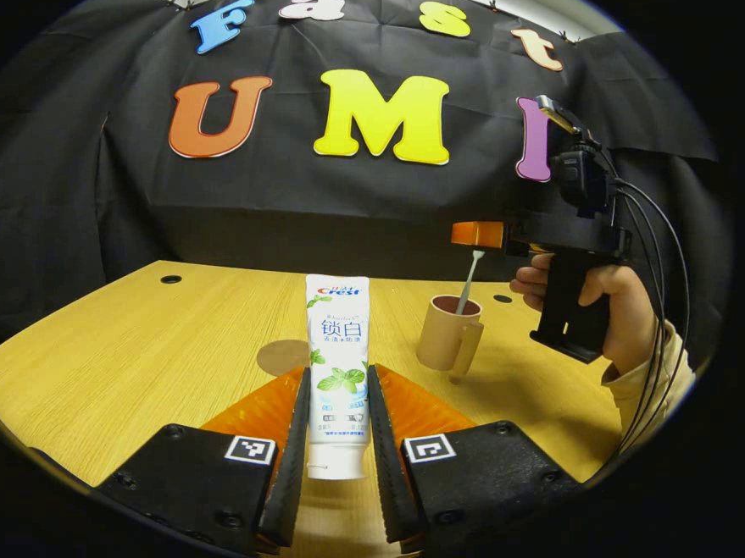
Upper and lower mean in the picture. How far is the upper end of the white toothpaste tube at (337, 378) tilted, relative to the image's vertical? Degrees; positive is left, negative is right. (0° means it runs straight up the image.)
0
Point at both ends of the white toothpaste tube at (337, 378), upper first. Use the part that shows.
(336, 274) and (338, 479)
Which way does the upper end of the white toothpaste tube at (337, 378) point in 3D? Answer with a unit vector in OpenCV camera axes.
x=-0.06, y=-0.91, z=0.40
